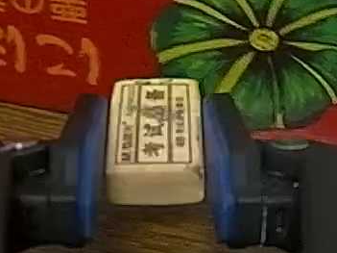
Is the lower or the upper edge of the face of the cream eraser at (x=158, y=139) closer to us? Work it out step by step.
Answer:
Normal (right, down, forward): x=-0.03, y=-0.76, z=-0.64
Result: lower
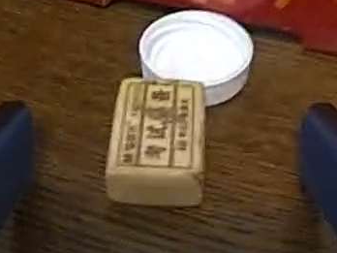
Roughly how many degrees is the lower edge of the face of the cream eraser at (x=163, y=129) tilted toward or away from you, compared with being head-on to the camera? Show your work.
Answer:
Normal (right, down, forward): x=-0.03, y=-0.64, z=-0.77
Result: toward by 39 degrees
